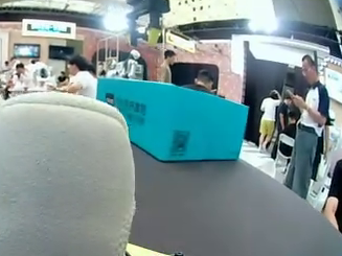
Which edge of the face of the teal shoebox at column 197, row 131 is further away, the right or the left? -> right
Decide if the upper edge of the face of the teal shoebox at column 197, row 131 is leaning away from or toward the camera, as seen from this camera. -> toward
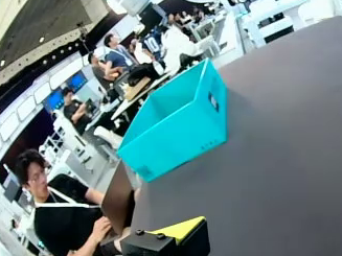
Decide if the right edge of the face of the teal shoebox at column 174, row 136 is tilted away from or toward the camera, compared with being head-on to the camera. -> toward
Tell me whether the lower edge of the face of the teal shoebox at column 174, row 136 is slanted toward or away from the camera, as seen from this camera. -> away
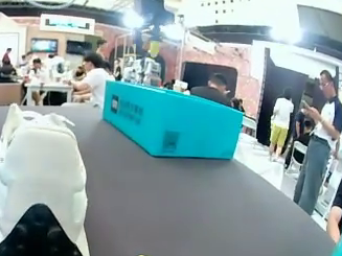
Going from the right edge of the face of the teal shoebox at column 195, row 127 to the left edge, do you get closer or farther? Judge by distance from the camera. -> closer
